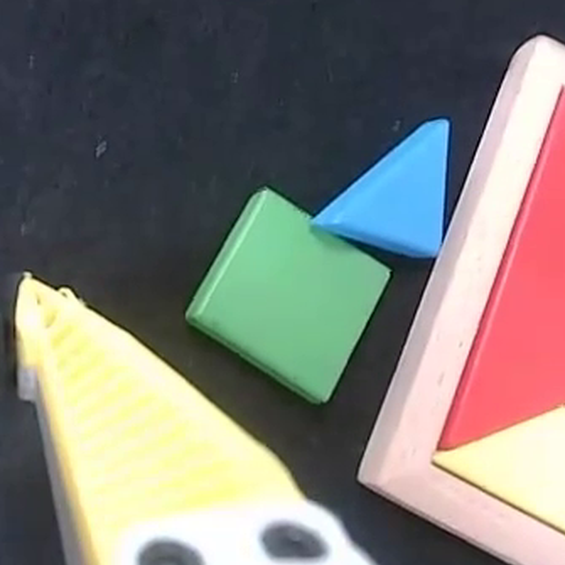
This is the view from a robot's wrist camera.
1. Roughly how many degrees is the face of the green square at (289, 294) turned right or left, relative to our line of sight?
Right by 23°.
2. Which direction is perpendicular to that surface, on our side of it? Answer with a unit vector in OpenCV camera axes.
x=0.39, y=-0.06, z=-0.92
